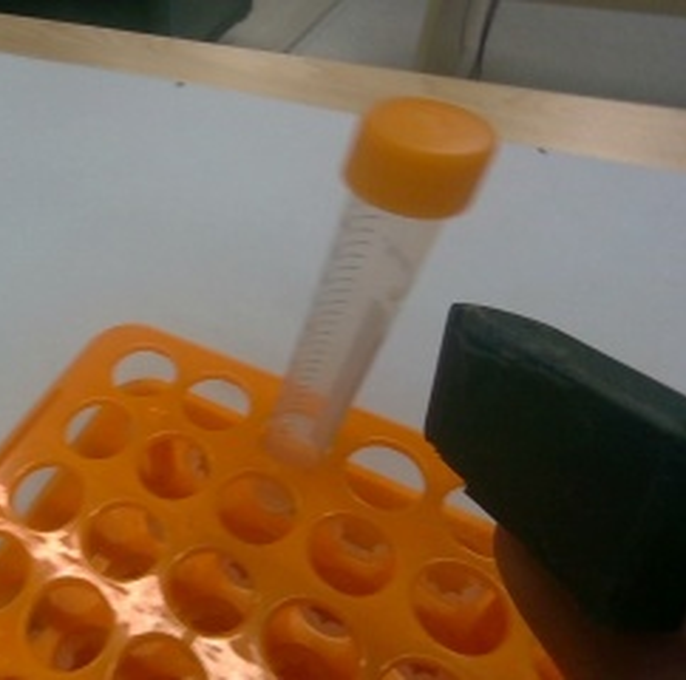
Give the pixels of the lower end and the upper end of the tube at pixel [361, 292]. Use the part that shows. [286, 459] and [445, 103]
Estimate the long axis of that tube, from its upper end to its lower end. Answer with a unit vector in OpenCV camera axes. (-0.28, 0.66, 0.70)
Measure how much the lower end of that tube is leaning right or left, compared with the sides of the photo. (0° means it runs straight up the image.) Left by 24 degrees
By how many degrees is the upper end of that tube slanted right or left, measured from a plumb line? Right by 7 degrees
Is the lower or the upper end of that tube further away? Lower
